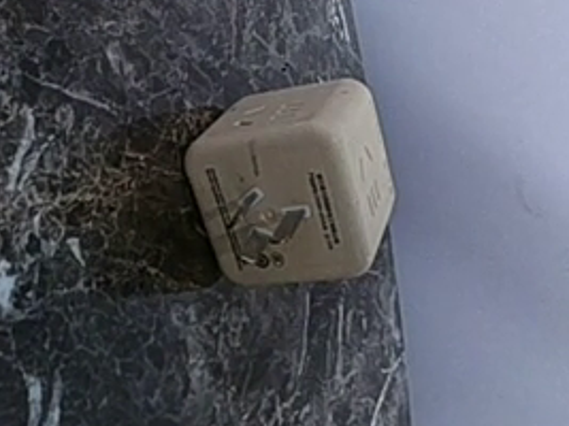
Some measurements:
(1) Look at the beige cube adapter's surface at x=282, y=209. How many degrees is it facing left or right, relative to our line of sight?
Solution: 17 degrees left
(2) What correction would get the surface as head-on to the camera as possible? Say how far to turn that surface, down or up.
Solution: turn it 26 degrees up
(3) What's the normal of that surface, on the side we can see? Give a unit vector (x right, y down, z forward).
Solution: (-0.27, 0.42, -0.87)
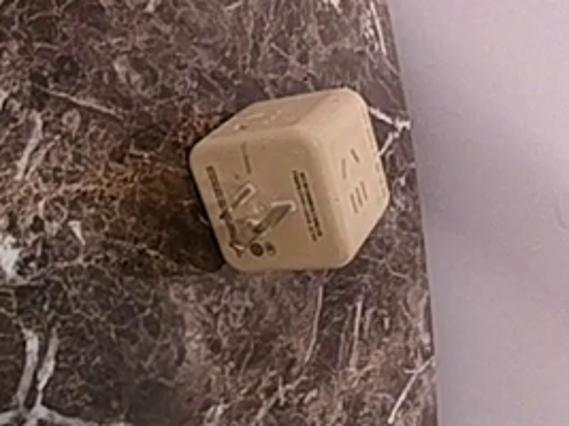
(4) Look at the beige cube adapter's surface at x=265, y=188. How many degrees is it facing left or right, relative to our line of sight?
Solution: 26 degrees left
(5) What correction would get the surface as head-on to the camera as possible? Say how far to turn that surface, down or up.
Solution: turn it 24 degrees up
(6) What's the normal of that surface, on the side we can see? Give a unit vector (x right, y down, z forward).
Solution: (-0.39, 0.40, -0.83)
